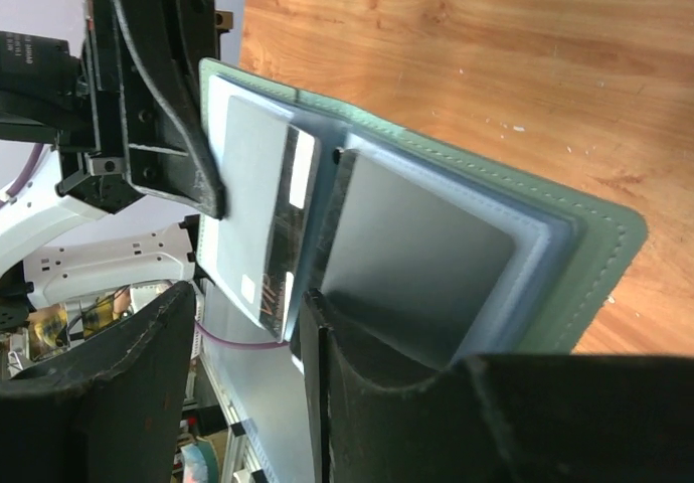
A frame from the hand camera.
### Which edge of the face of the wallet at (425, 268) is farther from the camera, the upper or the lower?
the lower edge

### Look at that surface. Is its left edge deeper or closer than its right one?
deeper

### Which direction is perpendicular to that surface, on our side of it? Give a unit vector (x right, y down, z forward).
(-0.65, 0.23, -0.73)

